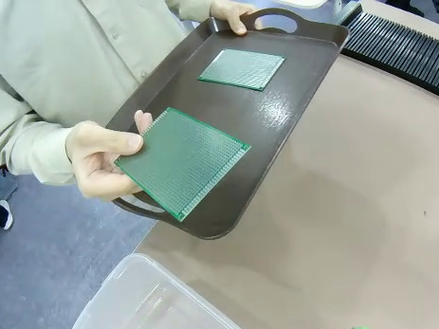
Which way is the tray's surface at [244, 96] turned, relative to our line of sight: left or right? left
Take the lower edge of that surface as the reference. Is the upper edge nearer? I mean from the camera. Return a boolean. false
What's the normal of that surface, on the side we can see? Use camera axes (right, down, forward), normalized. [-0.31, -0.56, -0.77]
